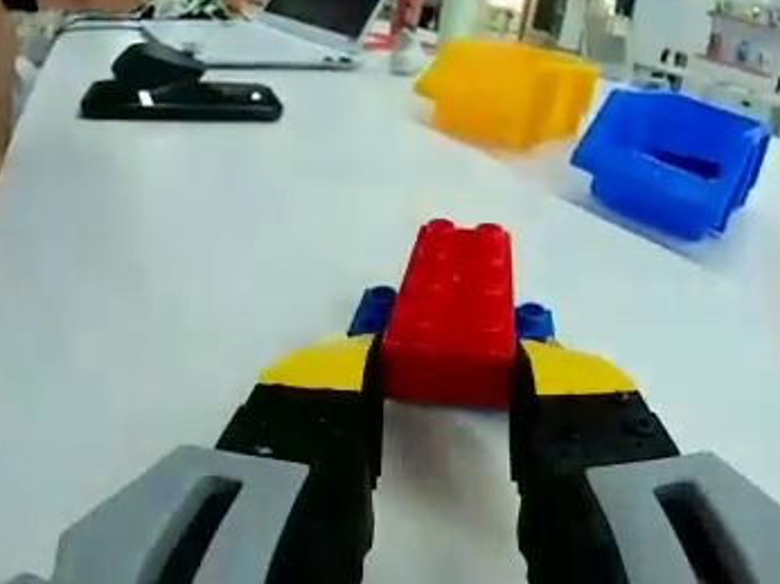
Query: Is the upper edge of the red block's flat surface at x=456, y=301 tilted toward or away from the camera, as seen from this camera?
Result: away
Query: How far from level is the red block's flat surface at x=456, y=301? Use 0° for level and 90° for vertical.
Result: 13 deg
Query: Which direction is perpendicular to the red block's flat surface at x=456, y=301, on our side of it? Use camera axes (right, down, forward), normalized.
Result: x=-0.10, y=-0.78, z=-0.62
